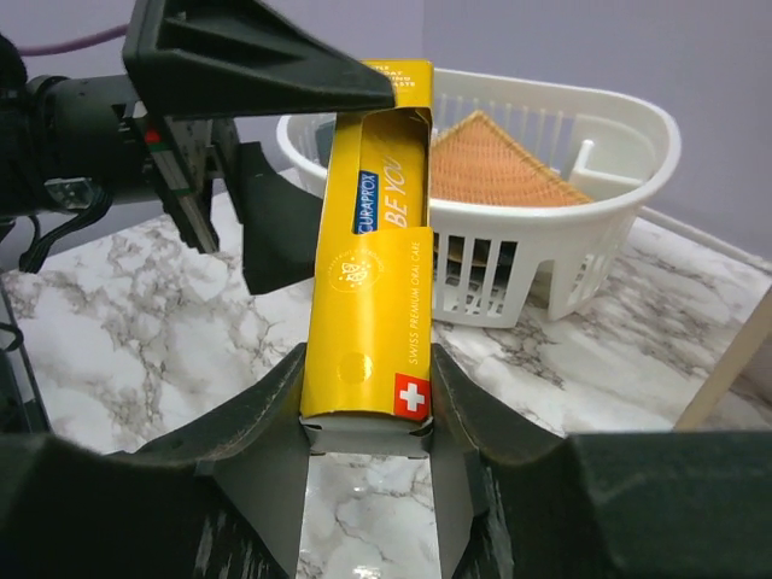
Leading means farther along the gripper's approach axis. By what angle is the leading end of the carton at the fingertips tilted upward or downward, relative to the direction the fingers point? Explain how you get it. Ends: upper x=391, y=58; lower x=358, y=454
Axis, lower to upper (right, down, forward): [0.05, -0.81, 0.59]
Fingers: [0.00, -0.76, 0.65]
Result: up by 5 deg
